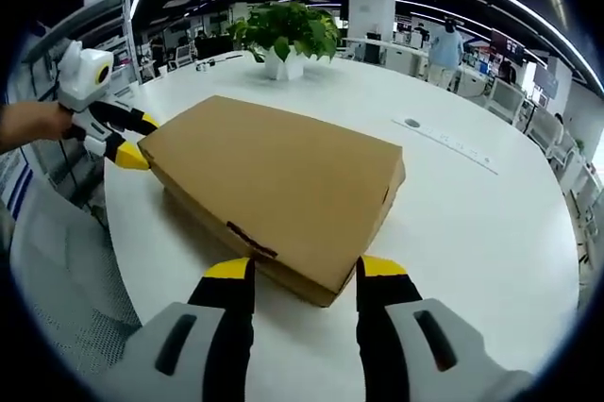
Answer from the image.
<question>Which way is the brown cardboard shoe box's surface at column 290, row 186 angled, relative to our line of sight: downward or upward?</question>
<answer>up</answer>
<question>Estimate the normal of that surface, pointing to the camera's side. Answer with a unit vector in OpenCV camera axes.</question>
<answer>(-0.02, -0.62, -0.79)</answer>
